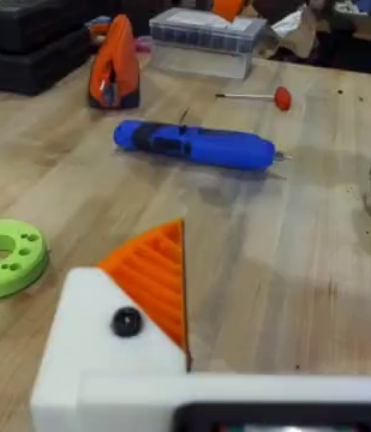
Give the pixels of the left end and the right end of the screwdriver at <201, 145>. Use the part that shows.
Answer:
<114, 132> and <288, 158>
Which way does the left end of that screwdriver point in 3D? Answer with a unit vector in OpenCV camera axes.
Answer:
x=-0.96, y=-0.18, z=0.21
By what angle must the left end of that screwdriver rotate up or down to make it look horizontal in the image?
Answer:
Turn it down by 8°
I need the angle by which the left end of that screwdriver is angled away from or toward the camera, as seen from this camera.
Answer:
Away by 12°
